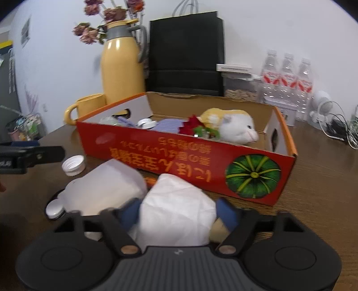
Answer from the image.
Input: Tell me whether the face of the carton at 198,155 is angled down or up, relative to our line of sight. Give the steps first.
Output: Normal (right, down, forward): (-0.41, 0.47, -0.78)
Result: Down.
